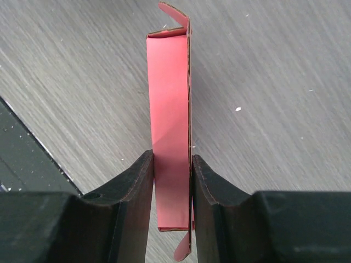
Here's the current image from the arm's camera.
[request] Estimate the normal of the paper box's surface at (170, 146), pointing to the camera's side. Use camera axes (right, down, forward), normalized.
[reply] (-0.13, 0.22, -0.97)
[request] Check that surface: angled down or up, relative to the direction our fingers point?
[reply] Up.
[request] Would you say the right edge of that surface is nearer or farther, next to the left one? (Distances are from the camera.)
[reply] Nearer.
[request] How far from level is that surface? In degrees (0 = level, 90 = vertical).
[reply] 12°.
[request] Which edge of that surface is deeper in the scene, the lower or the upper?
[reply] Lower.
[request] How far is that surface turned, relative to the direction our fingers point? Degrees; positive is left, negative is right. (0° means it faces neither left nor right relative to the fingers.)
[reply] 9
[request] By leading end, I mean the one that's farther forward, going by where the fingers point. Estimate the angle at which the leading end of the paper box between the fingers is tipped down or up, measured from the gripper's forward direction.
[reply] 53° up.
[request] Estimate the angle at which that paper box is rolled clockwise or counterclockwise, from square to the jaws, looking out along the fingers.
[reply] 2° counterclockwise.
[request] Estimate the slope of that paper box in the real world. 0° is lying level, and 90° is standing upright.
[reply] 5°.
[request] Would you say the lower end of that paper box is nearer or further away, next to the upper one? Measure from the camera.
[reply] Further away.
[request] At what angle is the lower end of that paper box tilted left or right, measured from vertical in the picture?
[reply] 2° right.
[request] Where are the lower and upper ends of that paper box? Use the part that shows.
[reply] (175, 260) and (166, 2)
